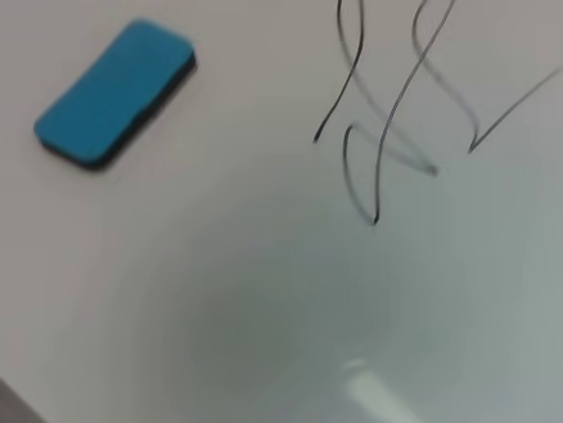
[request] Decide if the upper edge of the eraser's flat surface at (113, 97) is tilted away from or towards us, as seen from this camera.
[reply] Away.
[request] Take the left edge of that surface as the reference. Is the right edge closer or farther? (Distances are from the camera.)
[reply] Closer.
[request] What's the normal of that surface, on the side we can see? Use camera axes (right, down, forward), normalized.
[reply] [-0.10, -0.54, -0.84]
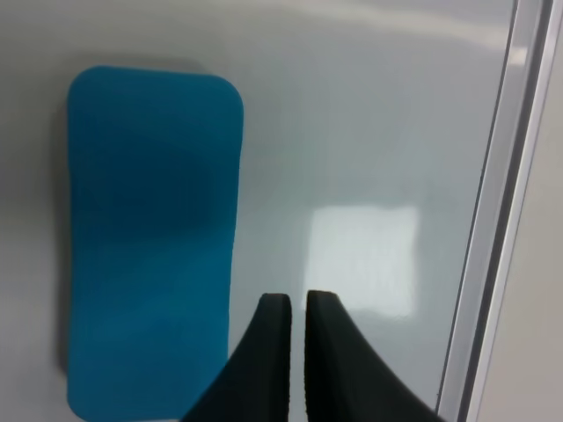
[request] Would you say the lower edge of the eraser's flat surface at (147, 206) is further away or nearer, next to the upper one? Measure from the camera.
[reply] Further away.
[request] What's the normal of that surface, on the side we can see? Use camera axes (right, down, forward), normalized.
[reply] [0.26, 0.17, -0.95]
